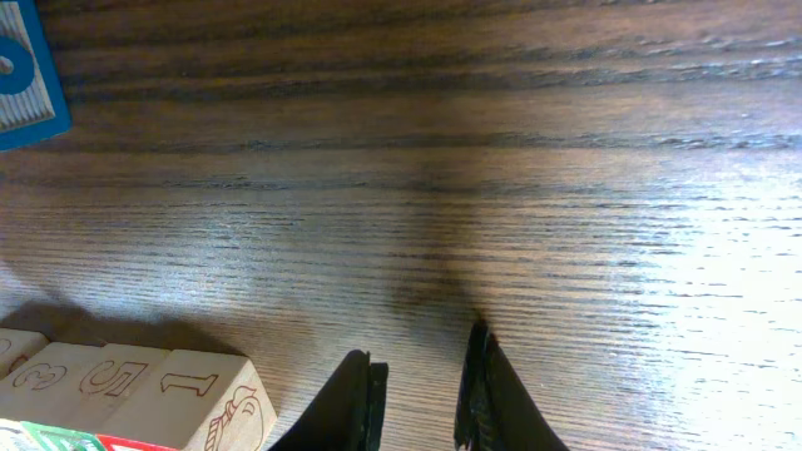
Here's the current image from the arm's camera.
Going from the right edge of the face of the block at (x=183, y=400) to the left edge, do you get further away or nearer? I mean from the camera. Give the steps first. Normal (right, down, forward): [-0.13, -0.85, -0.51]
Result: Further away.
